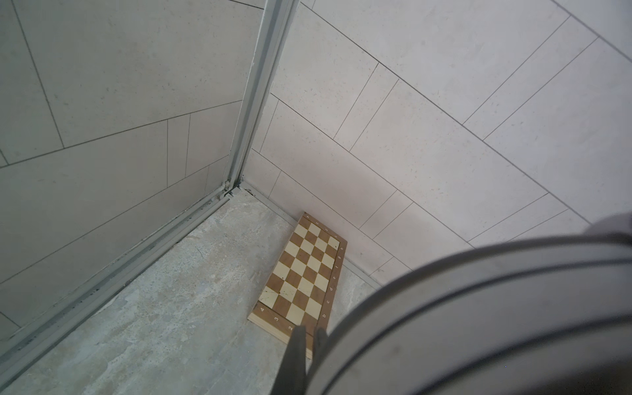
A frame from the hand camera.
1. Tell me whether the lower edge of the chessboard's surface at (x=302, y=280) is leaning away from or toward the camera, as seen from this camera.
Toward.
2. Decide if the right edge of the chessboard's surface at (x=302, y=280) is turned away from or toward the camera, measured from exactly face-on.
Away.
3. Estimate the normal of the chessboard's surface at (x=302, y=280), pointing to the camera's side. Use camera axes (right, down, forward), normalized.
[0.47, -0.64, -0.61]
